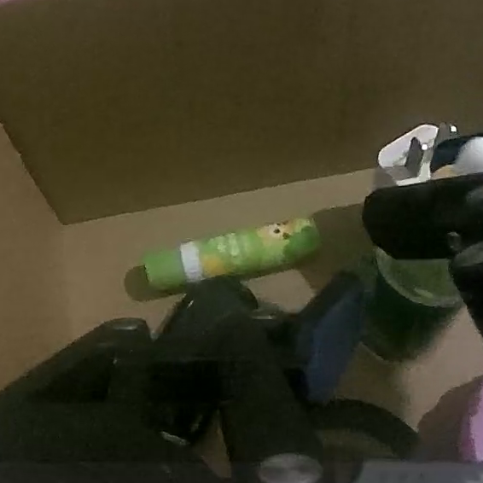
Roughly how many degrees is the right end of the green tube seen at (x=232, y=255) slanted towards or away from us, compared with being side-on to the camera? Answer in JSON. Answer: {"direction": "away", "degrees": 3}
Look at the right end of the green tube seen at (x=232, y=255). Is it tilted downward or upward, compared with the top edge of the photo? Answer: Up
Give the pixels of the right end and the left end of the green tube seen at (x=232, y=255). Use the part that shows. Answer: (x=319, y=235) and (x=145, y=273)
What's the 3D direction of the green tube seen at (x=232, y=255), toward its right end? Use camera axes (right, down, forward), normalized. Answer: x=0.97, y=-0.22, z=0.07
